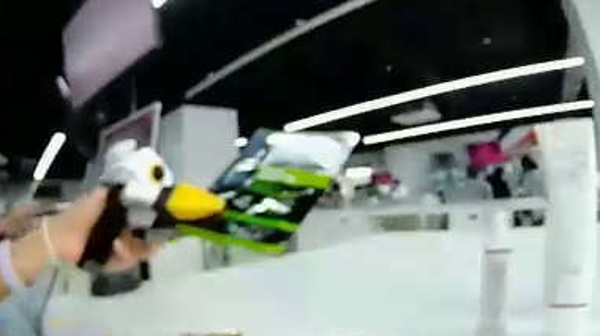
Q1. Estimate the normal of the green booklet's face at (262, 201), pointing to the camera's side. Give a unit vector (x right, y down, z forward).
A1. x=-0.22, y=-0.63, z=-0.74

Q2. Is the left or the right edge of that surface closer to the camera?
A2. The right edge.

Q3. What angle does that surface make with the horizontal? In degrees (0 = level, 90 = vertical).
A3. 55°.

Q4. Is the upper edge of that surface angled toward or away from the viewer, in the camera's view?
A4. Away from the viewer.

